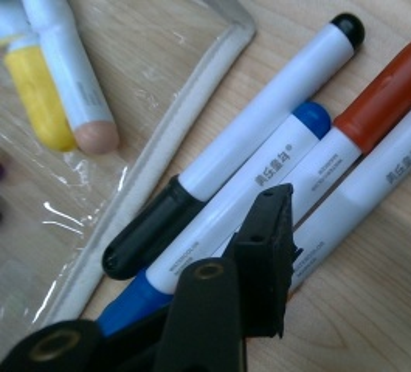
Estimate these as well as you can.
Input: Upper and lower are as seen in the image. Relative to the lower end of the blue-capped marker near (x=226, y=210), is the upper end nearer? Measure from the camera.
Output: yes
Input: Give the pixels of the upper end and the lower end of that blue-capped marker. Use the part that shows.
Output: (x=322, y=108) and (x=108, y=335)
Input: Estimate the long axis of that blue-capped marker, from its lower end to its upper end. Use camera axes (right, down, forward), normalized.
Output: x=0.63, y=-0.72, z=-0.28
